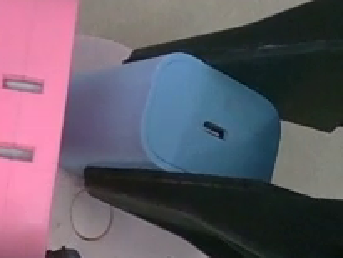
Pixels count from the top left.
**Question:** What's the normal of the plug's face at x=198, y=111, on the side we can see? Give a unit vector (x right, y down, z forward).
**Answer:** (0.56, -0.04, -0.82)

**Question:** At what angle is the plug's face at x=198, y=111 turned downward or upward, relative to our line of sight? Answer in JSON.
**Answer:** {"direction": "up", "degrees": 4}

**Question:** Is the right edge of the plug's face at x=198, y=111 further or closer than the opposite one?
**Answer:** Further.

